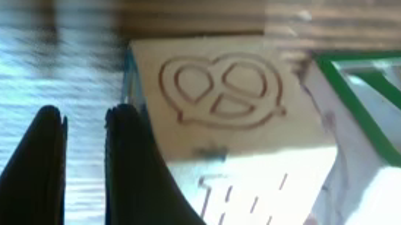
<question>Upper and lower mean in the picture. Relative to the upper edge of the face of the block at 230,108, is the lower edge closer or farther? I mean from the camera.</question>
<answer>Closer</answer>
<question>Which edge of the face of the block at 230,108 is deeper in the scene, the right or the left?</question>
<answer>Right</answer>
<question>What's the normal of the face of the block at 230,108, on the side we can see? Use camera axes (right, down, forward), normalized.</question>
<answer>x=0.19, y=-0.59, z=-0.79</answer>
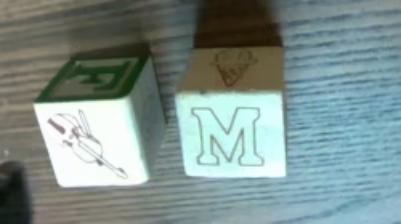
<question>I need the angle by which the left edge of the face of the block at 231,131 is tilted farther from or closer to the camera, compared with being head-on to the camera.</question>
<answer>7 degrees farther</answer>
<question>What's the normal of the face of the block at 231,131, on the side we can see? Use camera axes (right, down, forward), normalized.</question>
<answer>x=-0.15, y=0.52, z=-0.84</answer>
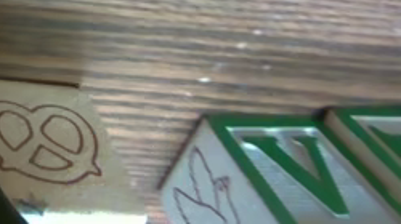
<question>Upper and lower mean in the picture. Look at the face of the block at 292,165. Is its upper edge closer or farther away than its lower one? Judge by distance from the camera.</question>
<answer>Farther away</answer>
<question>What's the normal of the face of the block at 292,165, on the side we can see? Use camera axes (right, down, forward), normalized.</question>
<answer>x=0.44, y=-0.65, z=-0.62</answer>
